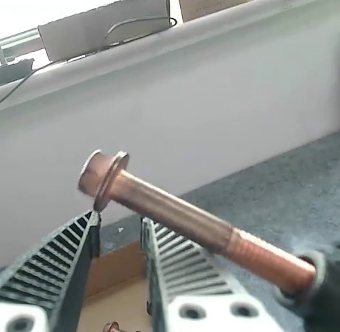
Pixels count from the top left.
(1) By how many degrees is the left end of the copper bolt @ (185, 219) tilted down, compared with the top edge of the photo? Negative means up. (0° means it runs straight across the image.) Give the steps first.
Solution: Ends: left (83, 166); right (310, 285)
Result: -28
